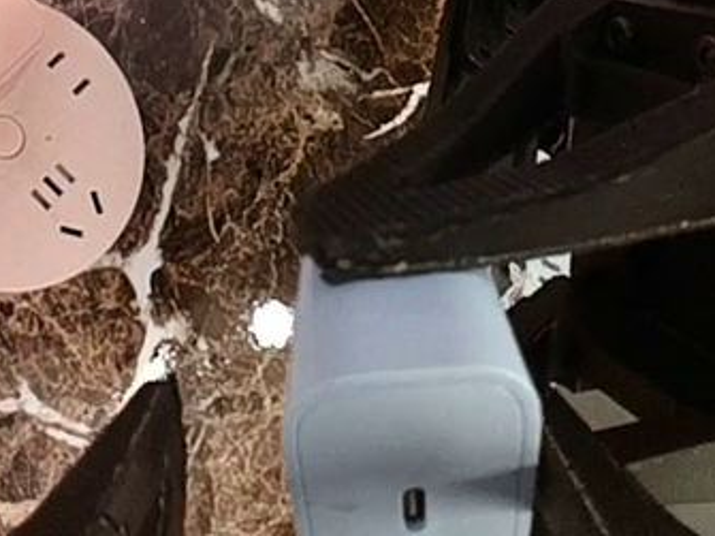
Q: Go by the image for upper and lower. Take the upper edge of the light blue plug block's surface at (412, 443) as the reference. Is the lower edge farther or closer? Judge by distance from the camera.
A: Farther
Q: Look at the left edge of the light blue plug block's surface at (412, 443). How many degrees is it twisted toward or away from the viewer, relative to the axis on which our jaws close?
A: 0 degrees
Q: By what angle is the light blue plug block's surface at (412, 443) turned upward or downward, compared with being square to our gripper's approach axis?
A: 13 degrees upward
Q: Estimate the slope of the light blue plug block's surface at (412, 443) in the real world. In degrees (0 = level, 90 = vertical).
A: 50 degrees
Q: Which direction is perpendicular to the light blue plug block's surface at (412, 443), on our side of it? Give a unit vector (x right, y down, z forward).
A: x=0.02, y=0.49, z=-0.87
